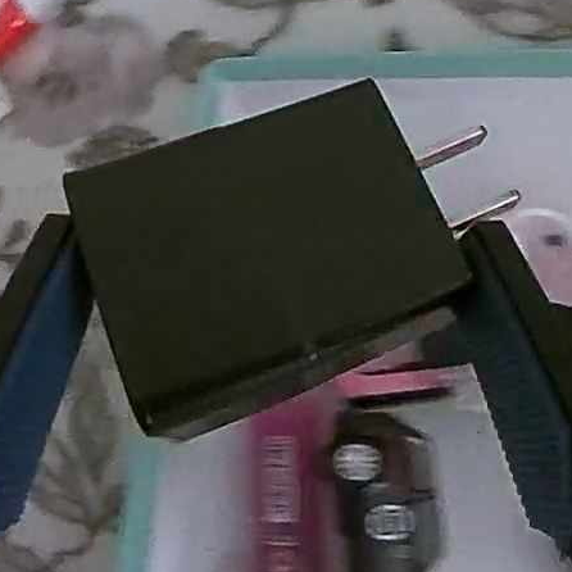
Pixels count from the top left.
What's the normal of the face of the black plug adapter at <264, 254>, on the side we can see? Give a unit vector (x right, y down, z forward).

(-0.04, -0.22, -0.98)

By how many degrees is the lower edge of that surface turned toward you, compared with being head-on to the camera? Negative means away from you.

15

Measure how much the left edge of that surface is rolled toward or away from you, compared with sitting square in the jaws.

4 degrees away

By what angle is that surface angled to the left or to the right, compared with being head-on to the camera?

4 degrees left

